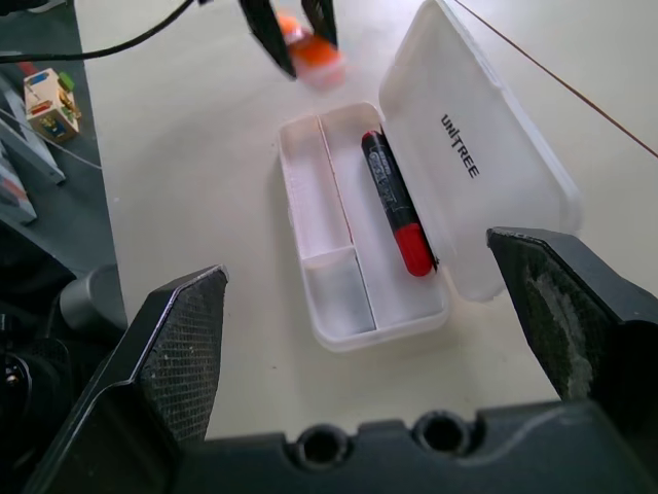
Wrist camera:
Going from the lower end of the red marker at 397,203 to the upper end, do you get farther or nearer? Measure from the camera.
farther
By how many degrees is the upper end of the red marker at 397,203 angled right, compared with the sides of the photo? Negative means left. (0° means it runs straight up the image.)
-22
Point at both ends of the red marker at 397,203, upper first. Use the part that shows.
368,132 and 426,274
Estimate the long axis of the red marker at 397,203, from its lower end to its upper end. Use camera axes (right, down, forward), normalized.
x=-0.24, y=-0.85, z=0.47
